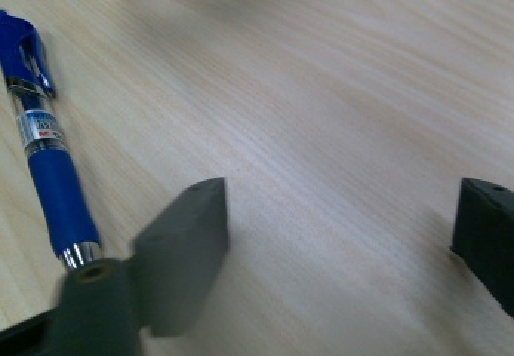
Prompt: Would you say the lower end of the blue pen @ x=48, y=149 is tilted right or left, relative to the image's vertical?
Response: right

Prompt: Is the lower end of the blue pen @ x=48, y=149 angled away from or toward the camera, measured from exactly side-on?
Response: toward

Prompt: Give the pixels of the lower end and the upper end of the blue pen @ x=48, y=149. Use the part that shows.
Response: x=79, y=267 and x=10, y=11

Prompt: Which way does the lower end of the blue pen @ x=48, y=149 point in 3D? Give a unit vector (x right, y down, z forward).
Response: [0.44, 0.77, -0.47]

